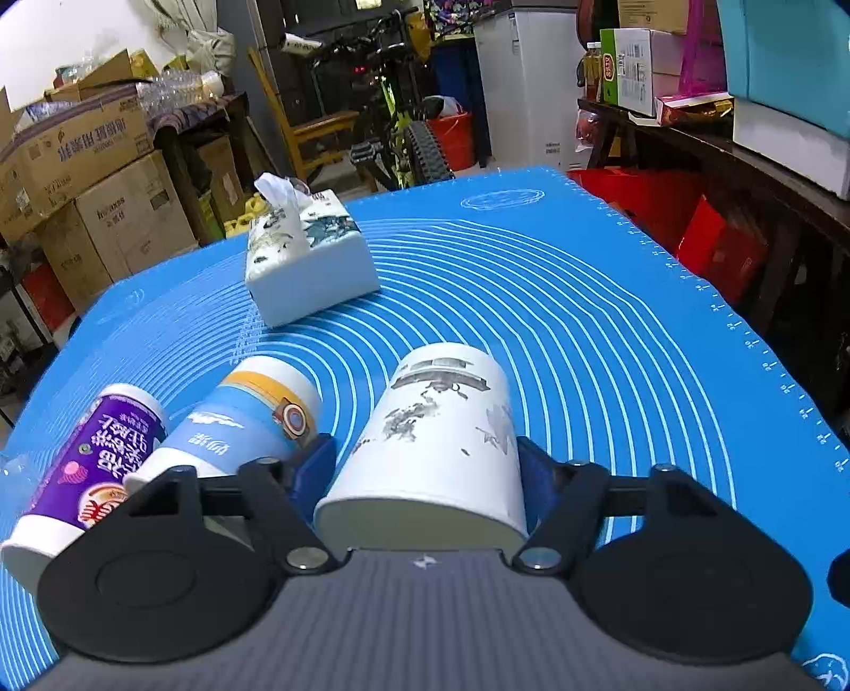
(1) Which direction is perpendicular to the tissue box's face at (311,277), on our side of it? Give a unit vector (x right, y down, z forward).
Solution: x=0.34, y=0.52, z=-0.78
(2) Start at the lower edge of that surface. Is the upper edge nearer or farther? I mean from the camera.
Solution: nearer
